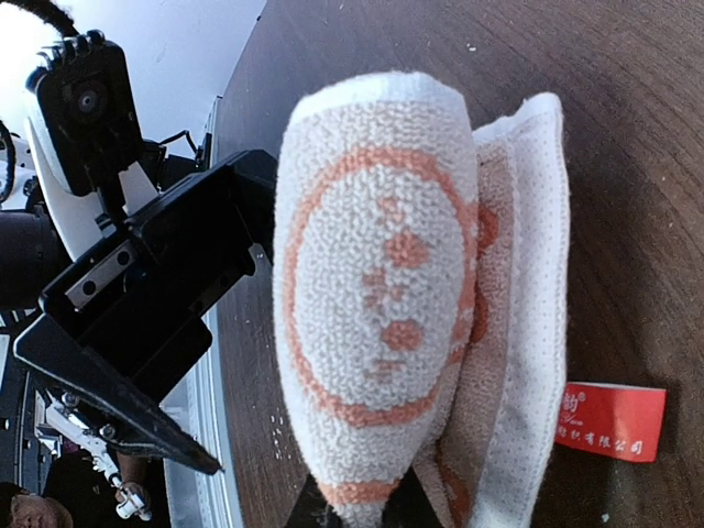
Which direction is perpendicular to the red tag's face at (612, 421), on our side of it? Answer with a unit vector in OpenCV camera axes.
x=-0.82, y=-0.12, z=-0.56
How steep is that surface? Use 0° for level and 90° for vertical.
2°
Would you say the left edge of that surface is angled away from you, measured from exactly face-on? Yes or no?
yes
